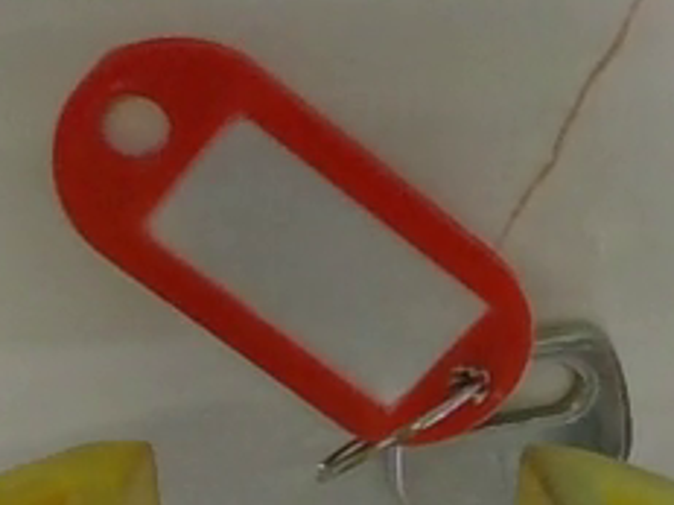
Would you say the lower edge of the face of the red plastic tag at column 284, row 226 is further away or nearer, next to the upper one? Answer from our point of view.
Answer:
further away
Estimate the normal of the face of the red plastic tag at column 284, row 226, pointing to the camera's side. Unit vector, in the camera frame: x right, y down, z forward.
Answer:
(0.07, 0.46, -0.89)
